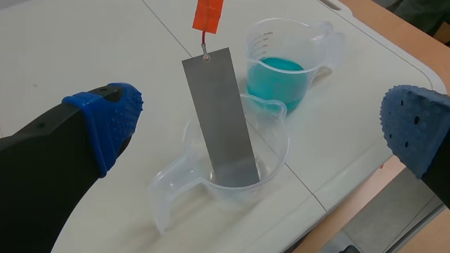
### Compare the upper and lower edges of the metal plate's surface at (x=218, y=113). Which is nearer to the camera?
upper

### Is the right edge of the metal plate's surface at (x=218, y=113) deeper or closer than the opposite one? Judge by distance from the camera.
deeper

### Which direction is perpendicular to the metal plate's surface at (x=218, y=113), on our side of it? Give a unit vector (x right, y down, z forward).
[0.36, 0.37, -0.86]

